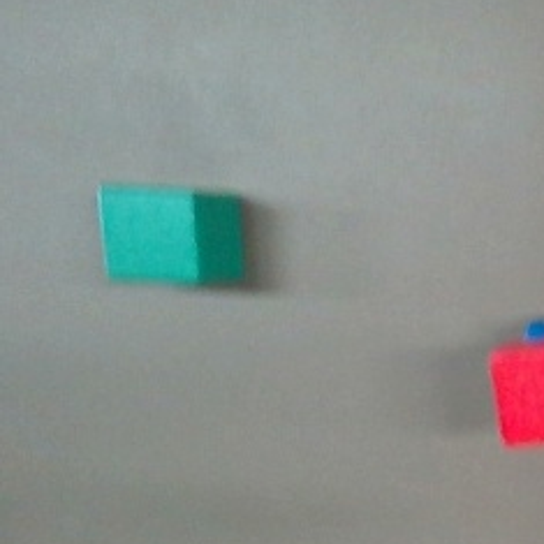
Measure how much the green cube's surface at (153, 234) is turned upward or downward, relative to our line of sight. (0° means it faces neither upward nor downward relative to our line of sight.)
down by 2 degrees
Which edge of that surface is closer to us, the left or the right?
right
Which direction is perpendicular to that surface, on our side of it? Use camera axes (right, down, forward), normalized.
(-0.40, 0.06, -0.91)
